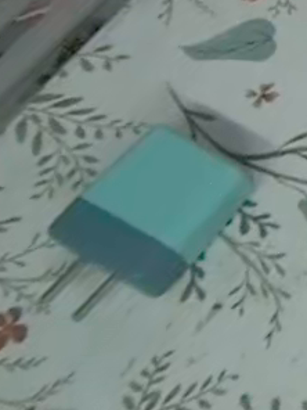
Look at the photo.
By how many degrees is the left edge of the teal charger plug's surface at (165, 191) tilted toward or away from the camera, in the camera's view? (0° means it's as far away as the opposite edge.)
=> away from the camera by 5°
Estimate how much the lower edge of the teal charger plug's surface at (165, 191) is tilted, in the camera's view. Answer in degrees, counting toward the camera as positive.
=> 19
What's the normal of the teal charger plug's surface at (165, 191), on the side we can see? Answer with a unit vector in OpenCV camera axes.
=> (-0.08, -0.32, -0.94)
